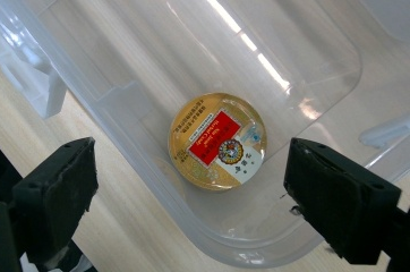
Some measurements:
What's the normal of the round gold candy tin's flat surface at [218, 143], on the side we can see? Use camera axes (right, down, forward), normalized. x=0.12, y=-0.01, z=-0.99
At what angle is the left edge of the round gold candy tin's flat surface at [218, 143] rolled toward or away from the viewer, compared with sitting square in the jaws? 1 deg away
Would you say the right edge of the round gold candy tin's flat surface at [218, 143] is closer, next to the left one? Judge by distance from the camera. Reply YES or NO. NO
